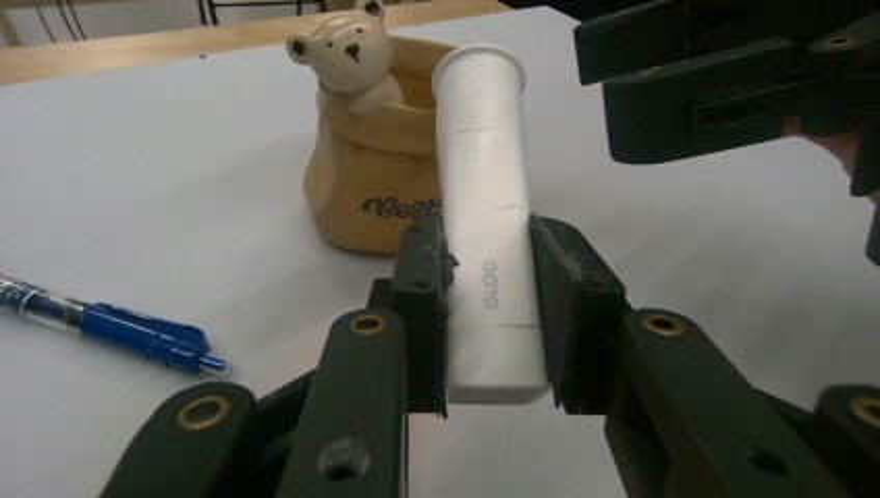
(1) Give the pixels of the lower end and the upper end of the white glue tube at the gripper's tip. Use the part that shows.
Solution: <502, 404> and <469, 46>
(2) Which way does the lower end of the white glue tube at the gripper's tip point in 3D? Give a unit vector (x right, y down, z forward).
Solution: [0.03, 0.88, -0.47]
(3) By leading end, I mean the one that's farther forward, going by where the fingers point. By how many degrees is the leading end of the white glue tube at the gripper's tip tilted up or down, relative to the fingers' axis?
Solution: 44 deg up
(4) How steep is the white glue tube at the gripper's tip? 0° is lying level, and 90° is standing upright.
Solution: 16 deg
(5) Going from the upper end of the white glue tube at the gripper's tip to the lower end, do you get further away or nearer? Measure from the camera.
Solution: nearer
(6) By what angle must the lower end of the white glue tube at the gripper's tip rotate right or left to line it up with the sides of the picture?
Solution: turn it 5 deg left
